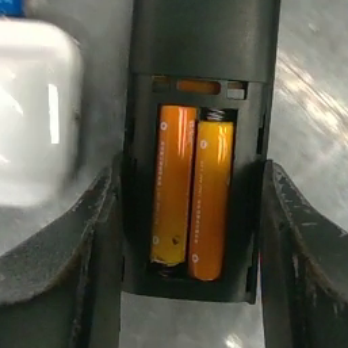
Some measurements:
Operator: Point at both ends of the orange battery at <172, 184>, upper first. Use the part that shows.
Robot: <178, 106> and <166, 264>
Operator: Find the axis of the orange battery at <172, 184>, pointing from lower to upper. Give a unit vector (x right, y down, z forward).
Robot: x=0.07, y=-0.99, z=-0.14
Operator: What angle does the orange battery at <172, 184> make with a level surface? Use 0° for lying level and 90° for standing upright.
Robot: 1°
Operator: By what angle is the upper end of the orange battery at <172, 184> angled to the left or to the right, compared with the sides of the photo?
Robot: right by 4°
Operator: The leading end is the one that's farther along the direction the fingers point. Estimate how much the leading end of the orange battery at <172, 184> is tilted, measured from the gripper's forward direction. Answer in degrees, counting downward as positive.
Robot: -41
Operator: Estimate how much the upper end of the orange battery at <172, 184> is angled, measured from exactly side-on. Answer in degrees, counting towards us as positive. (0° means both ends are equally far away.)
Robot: 9
